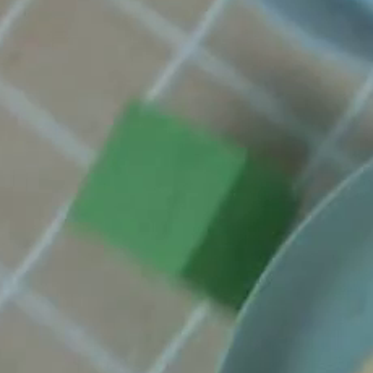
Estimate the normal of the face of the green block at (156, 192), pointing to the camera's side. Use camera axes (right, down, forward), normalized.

[-0.42, -0.30, -0.85]

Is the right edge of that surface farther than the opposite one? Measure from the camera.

No

